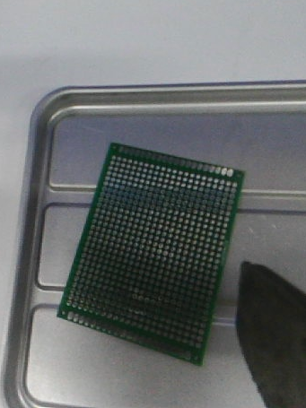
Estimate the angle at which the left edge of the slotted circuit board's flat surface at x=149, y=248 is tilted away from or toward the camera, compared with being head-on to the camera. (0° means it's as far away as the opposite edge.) 3° away
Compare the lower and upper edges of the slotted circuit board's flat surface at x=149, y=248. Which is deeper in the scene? upper
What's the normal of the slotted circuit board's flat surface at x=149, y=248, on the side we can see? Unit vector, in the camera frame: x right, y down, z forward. [-0.04, -0.28, -0.96]
